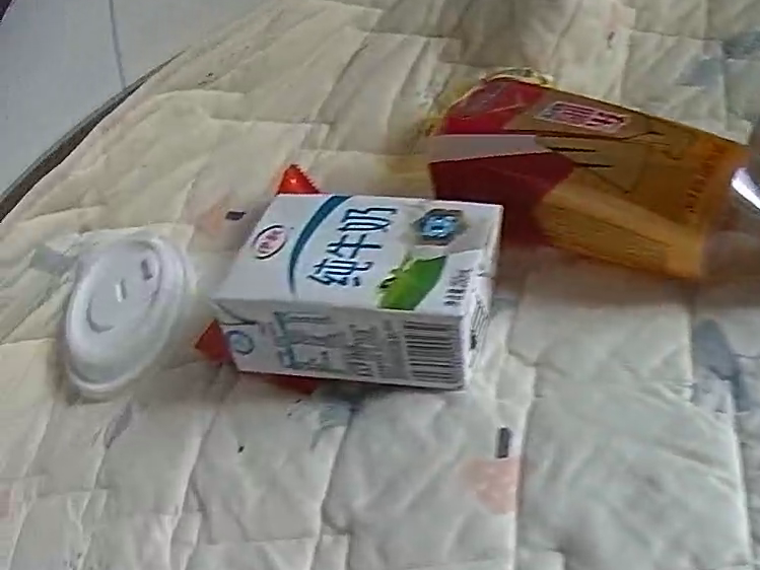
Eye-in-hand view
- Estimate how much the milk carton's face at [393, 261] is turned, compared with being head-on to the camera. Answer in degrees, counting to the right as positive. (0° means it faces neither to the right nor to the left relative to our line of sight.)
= -11
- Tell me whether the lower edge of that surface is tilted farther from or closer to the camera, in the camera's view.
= Closer.
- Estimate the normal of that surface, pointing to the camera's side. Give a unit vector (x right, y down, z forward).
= (-0.15, -0.73, -0.67)
